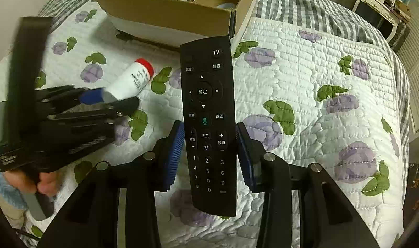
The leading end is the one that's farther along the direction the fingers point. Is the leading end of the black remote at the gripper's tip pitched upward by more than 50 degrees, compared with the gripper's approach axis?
yes
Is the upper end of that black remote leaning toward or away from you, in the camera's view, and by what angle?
7 degrees toward me
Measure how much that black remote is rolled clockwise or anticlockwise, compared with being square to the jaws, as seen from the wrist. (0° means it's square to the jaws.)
4 degrees anticlockwise
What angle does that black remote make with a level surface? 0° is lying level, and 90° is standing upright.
24 degrees
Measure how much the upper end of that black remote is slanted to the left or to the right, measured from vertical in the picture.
3 degrees to the left
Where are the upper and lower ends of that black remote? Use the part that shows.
(204, 36) and (214, 217)
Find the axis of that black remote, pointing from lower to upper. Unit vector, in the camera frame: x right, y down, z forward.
[-0.05, -1.00, -0.06]
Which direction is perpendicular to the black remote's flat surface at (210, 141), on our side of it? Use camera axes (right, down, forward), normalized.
[-0.27, 0.07, -0.96]
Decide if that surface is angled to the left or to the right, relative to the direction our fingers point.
to the left
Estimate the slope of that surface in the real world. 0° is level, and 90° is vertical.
26 degrees
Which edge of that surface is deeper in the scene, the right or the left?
the left edge
